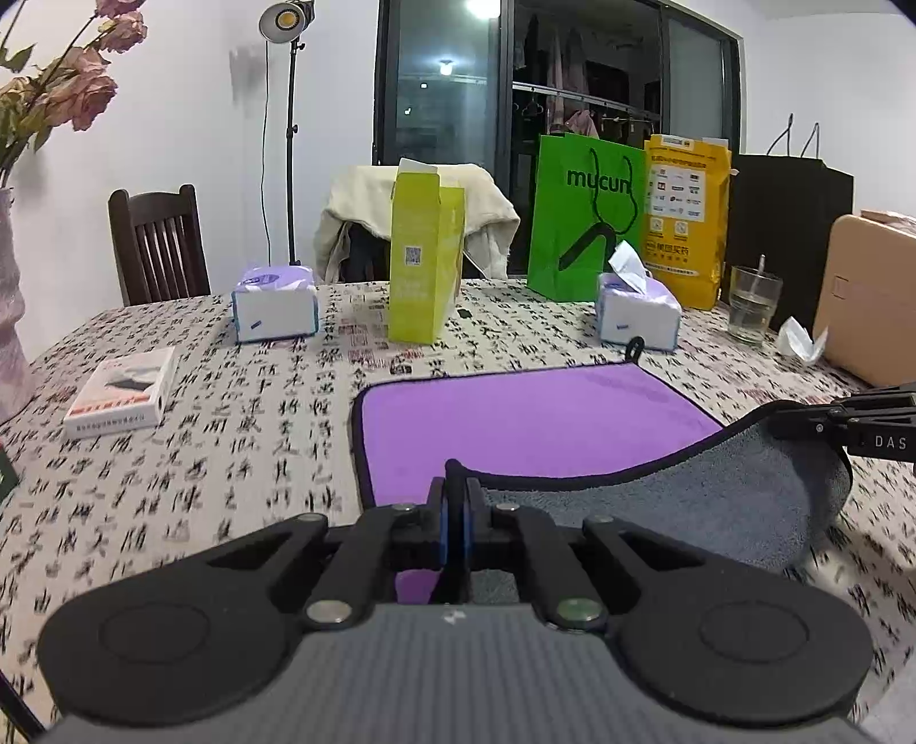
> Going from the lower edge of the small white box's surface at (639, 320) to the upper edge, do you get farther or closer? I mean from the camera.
Closer
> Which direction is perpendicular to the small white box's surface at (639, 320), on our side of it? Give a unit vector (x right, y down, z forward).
(-0.28, 0.38, -0.88)
